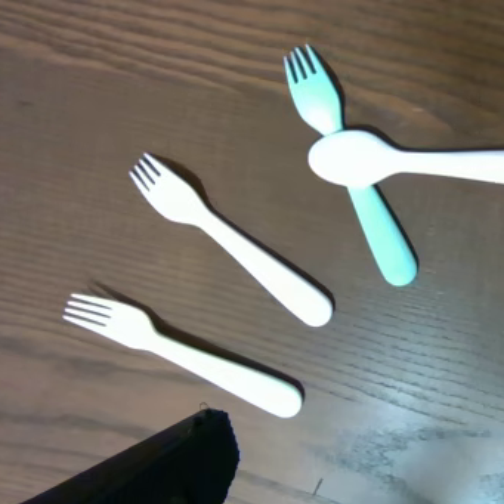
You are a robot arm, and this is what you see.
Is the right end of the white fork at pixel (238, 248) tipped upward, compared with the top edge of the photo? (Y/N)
N

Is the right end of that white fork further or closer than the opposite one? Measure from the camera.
closer

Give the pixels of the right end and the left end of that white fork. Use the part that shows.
(329, 319) and (132, 165)

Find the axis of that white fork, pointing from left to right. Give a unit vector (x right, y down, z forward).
x=0.73, y=0.61, z=-0.32

